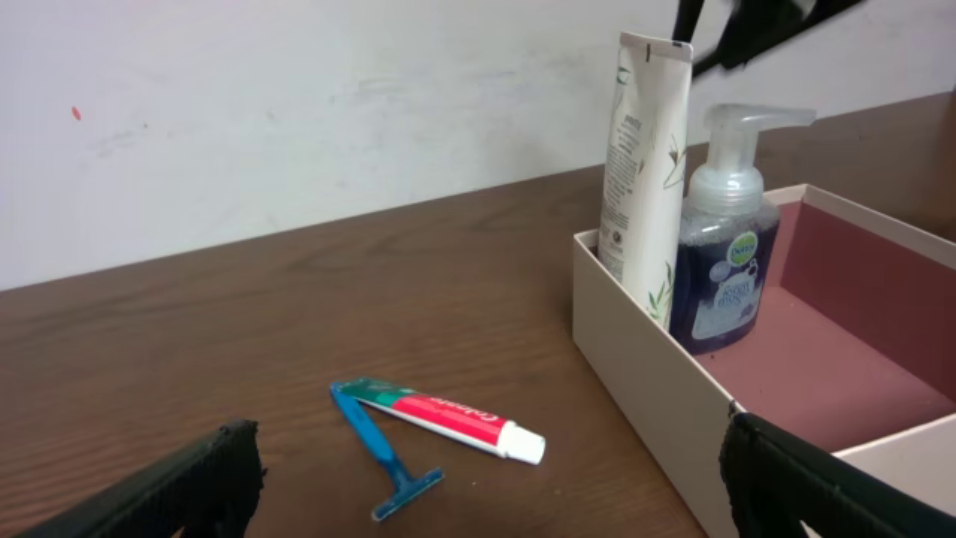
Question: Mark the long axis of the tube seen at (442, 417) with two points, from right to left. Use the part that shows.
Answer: (543, 452) and (342, 381)

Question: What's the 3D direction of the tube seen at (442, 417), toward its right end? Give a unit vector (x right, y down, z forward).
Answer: [0.88, 0.16, -0.45]

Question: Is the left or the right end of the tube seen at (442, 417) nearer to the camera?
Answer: Right.

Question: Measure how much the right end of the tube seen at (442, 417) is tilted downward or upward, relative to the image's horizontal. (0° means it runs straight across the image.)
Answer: Down by 20°.

